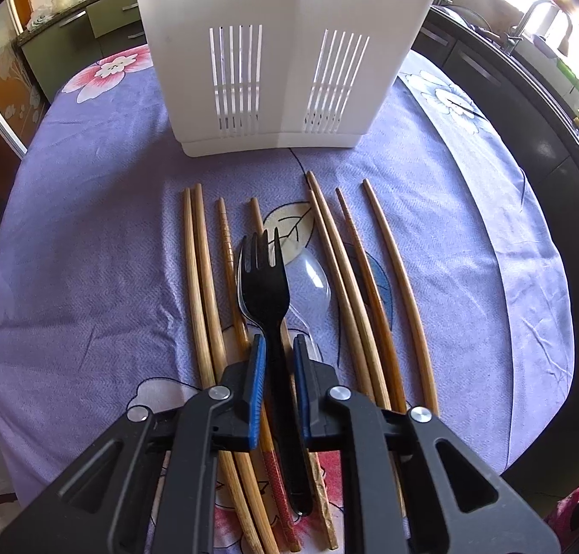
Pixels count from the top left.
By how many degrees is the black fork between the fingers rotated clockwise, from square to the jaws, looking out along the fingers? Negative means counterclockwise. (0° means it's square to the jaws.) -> -10
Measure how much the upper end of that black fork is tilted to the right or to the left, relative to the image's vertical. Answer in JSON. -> {"direction": "left", "degrees": 9}
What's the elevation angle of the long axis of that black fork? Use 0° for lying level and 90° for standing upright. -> 2 degrees
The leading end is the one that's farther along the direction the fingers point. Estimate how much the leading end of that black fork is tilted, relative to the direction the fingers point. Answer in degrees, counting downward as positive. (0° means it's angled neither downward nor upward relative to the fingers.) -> -61
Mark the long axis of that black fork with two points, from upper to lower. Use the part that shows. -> x=257, y=230 and x=301, y=515
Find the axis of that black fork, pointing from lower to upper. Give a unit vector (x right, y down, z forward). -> x=-0.16, y=-0.96, z=0.23
